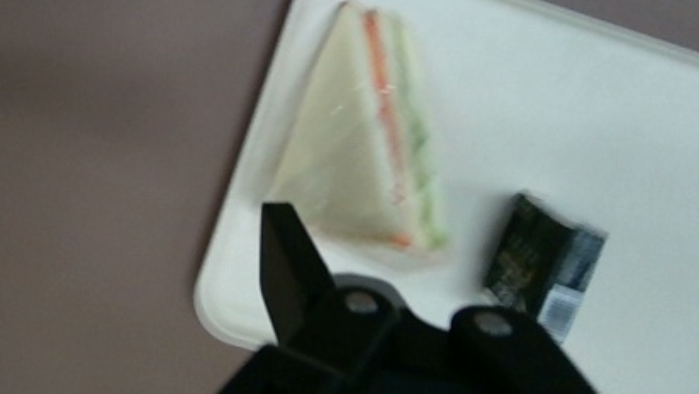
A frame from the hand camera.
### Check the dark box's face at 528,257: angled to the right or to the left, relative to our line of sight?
left

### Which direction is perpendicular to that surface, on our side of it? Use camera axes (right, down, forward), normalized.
(-0.87, -0.28, -0.40)

